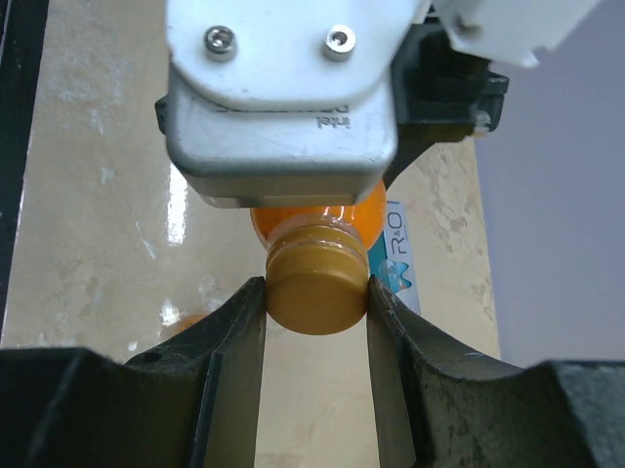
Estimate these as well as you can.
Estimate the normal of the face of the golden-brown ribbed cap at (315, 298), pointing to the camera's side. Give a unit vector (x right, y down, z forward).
[-0.07, 0.49, -0.87]
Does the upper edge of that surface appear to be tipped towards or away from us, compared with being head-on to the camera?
Towards us
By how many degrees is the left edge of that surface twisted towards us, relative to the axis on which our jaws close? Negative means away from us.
-3
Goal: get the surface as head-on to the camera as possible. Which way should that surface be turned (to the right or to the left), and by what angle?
Turn it 5° to the right
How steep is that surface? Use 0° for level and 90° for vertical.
53°
